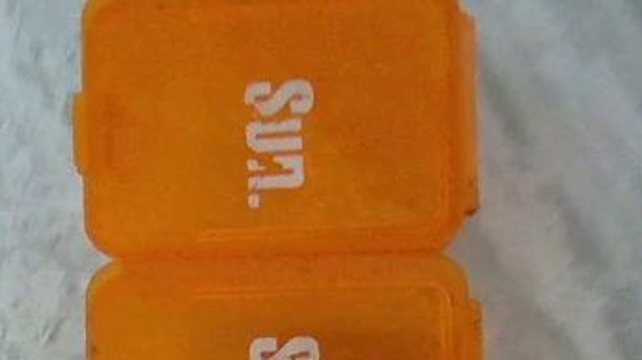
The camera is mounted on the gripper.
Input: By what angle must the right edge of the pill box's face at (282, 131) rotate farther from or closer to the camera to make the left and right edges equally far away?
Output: turn it 6 deg farther from the camera
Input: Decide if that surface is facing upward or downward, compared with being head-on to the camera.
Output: up
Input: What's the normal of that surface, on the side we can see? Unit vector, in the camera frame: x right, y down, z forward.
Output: x=-0.04, y=-0.33, z=-0.94
